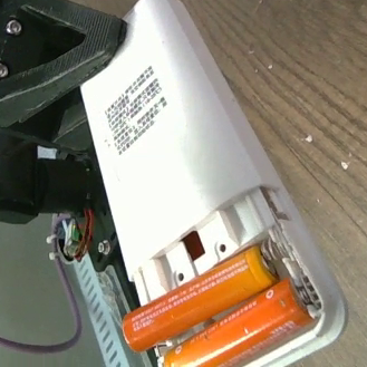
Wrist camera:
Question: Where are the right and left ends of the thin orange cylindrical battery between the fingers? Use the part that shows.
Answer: x=267, y=262 and x=126, y=339

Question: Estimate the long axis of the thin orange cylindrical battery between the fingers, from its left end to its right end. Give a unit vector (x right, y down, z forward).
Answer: (0.79, -0.50, -0.35)

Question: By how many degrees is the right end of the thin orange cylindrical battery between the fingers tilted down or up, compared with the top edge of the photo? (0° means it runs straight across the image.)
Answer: up by 29 deg

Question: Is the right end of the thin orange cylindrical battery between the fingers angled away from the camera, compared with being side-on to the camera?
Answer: no

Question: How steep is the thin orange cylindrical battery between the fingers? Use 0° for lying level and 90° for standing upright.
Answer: 20 deg

